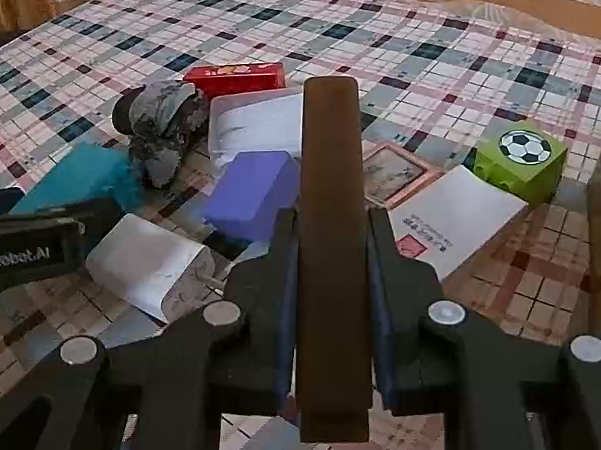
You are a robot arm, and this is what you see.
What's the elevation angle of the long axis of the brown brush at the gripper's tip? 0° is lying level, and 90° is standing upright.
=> 16 degrees
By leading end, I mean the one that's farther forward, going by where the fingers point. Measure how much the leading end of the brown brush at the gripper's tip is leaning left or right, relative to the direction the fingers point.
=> 0 degrees
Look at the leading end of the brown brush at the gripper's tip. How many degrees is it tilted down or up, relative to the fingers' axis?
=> 35 degrees up
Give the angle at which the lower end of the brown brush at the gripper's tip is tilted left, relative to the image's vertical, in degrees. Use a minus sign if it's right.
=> 0
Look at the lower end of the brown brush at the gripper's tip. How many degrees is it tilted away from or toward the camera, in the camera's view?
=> 25 degrees toward
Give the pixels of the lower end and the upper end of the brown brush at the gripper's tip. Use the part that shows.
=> (x=332, y=443) and (x=332, y=76)
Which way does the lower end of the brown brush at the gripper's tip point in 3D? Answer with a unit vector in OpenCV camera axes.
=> x=-0.04, y=0.90, z=-0.43
